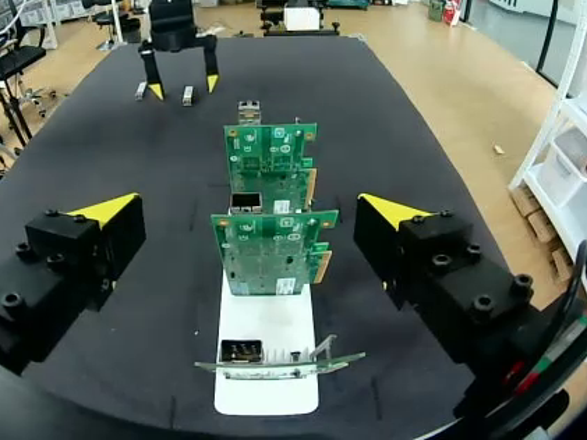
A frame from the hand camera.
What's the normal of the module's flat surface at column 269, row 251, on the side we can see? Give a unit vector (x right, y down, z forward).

x=0.09, y=0.82, z=-0.57

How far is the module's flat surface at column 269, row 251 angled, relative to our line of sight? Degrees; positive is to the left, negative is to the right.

-4

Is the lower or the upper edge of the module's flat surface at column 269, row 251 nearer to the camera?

Upper.

